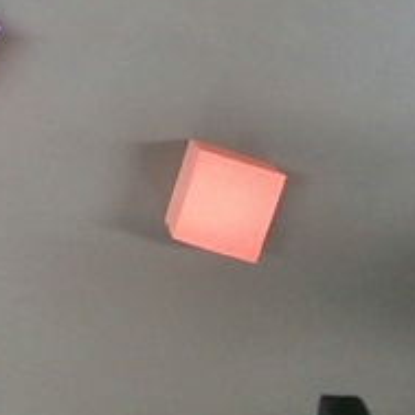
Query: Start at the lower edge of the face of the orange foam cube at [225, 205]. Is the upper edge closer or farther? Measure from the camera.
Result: closer
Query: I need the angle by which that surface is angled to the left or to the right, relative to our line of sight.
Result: right by 9 deg
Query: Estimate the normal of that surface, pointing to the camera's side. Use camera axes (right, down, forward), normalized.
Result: [0.14, 0.22, -0.97]
